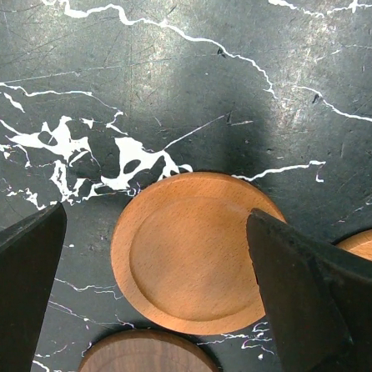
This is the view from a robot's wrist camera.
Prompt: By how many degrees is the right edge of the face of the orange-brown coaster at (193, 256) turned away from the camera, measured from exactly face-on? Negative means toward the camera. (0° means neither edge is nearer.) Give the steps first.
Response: Normal (right, down, forward): x=-0.01, y=0.31, z=-0.95
Result: 0

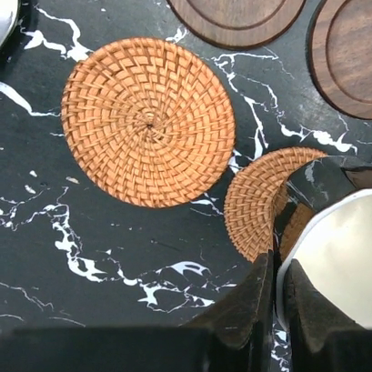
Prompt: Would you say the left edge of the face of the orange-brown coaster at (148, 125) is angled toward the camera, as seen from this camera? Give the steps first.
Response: Normal (right, down, forward): x=-0.11, y=0.26, z=-0.96
Result: Nope.

